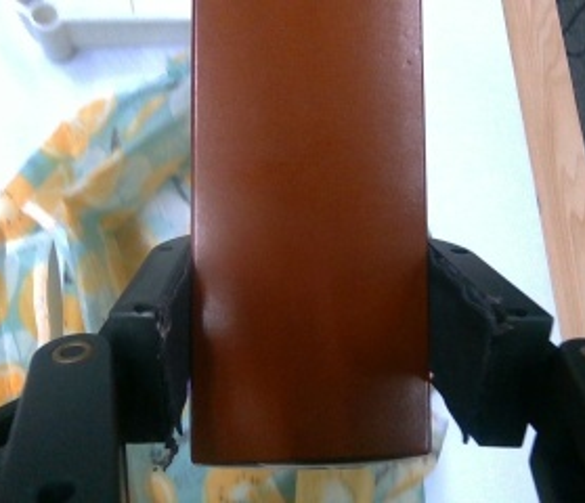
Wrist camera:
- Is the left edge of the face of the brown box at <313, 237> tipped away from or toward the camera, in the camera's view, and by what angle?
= Toward by 7°
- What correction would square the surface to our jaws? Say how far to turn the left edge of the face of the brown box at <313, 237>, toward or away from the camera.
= 0°
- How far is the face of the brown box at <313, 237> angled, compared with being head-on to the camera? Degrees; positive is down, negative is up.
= -6
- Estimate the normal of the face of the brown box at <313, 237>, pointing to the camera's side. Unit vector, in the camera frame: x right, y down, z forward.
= (0.08, -0.07, -0.99)
